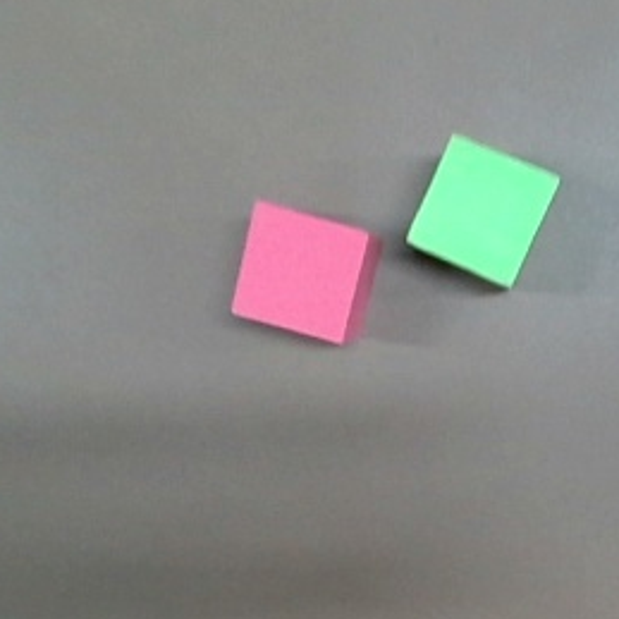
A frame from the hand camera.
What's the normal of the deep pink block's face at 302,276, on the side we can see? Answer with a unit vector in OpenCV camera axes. (-0.22, 0.02, -0.97)
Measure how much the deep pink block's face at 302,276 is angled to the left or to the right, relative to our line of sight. 13 degrees left.
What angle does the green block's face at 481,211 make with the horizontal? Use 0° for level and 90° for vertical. 2 degrees.
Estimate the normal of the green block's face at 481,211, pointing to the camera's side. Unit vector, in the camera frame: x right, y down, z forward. (-0.23, 0.03, -0.97)
